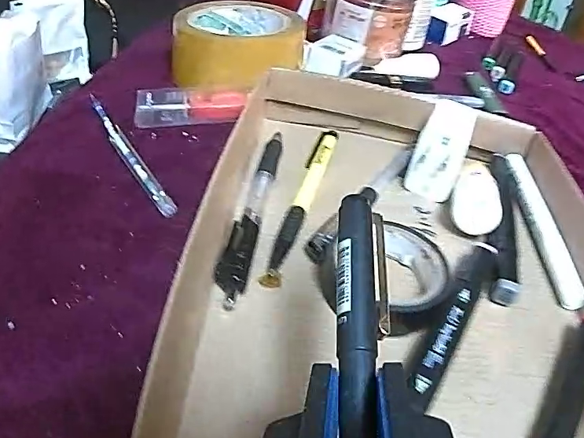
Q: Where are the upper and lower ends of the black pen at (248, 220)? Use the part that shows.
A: (278, 133) and (222, 308)
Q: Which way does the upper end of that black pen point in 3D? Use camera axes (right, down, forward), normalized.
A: [0.14, -0.65, 0.75]
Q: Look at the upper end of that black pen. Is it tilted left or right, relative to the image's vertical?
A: right
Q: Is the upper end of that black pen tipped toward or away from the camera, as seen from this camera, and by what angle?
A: 49 degrees away
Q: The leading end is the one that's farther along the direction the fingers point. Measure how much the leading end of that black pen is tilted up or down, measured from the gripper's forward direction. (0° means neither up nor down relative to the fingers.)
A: 29 degrees up
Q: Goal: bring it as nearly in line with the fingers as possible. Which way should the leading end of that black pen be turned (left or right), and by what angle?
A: turn it 3 degrees left
